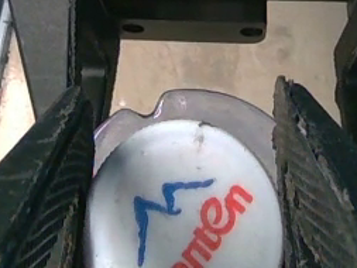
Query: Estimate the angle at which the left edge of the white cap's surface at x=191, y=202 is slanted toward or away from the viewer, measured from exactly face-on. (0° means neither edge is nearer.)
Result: 3 degrees away.
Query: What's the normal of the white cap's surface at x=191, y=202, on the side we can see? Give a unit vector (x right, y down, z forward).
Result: (-0.08, -0.14, -0.99)
